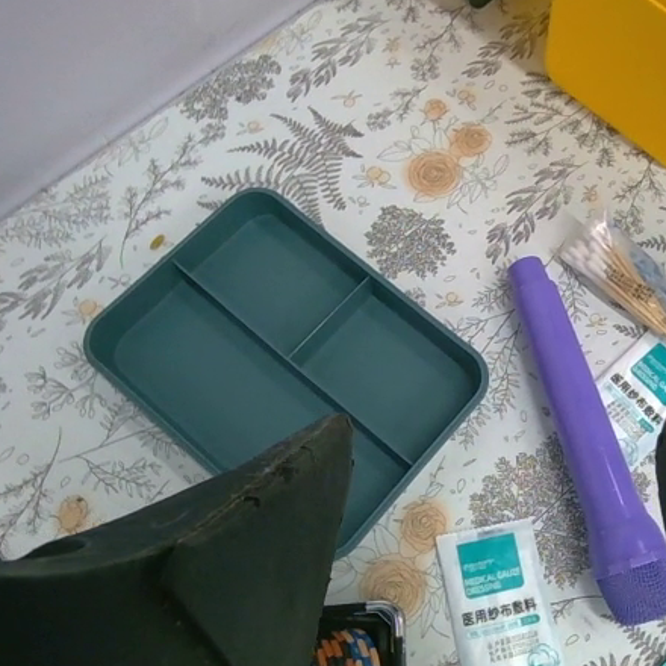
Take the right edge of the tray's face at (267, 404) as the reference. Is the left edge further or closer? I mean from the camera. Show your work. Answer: Normal (right, down, forward): (-0.18, -0.34, -0.92)
Result: Further
